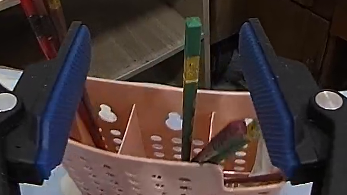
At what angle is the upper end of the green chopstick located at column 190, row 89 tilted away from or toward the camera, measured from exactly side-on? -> 52° toward
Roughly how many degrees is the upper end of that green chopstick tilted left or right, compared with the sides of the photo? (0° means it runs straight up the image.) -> 4° right
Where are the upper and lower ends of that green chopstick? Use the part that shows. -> column 195, row 17 and column 184, row 161
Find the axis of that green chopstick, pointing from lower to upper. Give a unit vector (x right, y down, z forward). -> (0.01, -0.64, -0.77)
